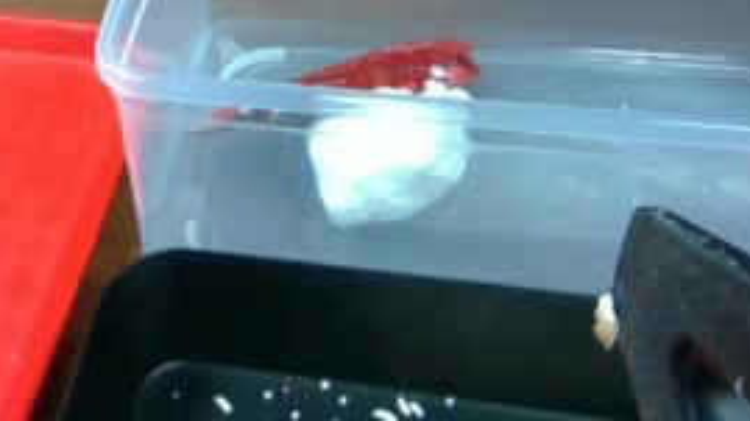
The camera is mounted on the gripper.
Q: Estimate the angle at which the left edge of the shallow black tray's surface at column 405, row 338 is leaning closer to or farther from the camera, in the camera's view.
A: 1° closer to the camera
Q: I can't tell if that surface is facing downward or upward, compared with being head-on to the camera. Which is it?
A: downward
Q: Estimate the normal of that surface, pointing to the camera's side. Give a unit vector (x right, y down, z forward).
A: (0.00, 0.64, -0.77)
